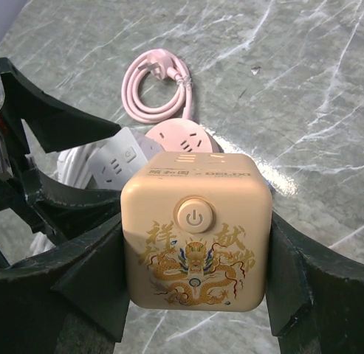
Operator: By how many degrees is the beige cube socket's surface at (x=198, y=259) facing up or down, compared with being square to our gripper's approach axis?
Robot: Up by 37 degrees
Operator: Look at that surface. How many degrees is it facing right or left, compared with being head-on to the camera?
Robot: Left by 3 degrees
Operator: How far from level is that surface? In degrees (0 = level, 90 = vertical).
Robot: 33 degrees
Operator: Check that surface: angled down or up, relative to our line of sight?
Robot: Down
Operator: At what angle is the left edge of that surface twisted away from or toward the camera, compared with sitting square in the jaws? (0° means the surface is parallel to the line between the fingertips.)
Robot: 0 degrees
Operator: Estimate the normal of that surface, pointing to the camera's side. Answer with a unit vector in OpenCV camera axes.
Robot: (-0.10, 0.23, -0.97)
